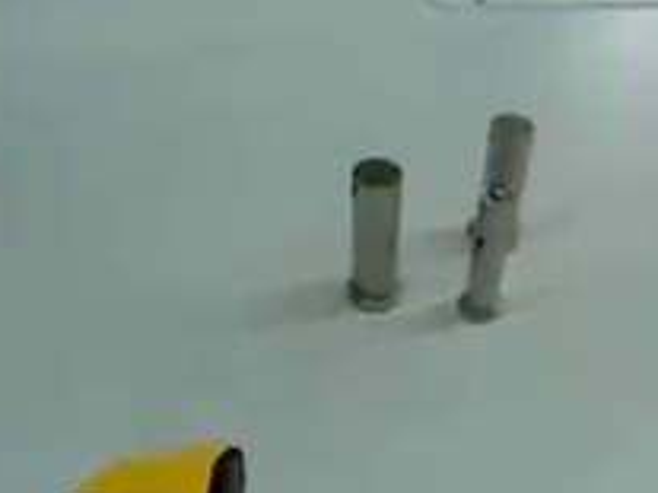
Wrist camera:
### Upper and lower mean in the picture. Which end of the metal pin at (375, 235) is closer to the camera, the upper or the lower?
The upper end

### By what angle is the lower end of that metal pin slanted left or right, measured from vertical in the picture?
2 degrees left

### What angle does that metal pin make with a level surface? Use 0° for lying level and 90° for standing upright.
89 degrees

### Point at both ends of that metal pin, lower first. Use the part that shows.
(373, 310) and (379, 160)

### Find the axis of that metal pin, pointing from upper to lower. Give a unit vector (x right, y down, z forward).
[0.01, 0.75, 0.66]

